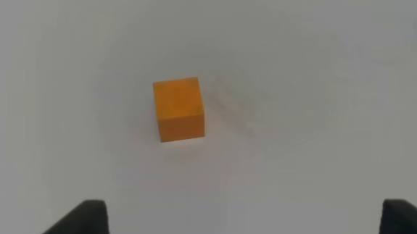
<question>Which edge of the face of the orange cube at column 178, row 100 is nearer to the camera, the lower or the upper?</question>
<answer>Lower.</answer>
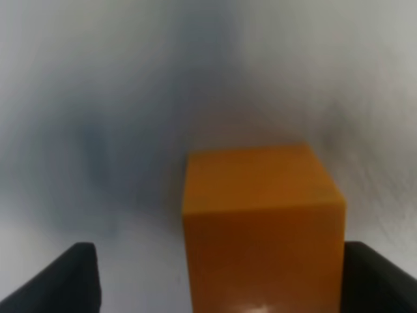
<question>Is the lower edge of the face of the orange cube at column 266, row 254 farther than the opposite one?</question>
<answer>Yes.</answer>
